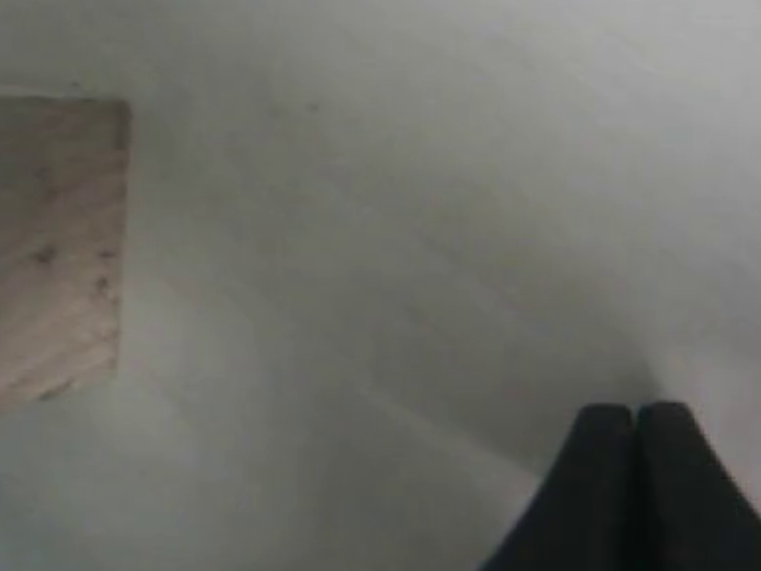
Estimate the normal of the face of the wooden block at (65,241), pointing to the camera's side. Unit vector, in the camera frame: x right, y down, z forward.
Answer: x=0.79, y=0.17, z=-0.59
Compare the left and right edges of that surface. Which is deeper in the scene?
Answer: Right
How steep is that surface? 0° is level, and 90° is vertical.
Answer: 90 deg
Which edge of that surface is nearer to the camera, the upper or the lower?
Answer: Upper
